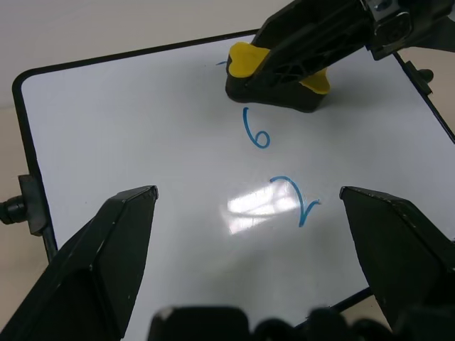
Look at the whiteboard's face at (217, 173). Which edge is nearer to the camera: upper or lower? lower
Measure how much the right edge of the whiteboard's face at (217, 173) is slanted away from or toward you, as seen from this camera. away by 7 degrees
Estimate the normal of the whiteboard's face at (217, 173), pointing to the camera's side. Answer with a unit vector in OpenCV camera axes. (0.15, -0.35, -0.93)
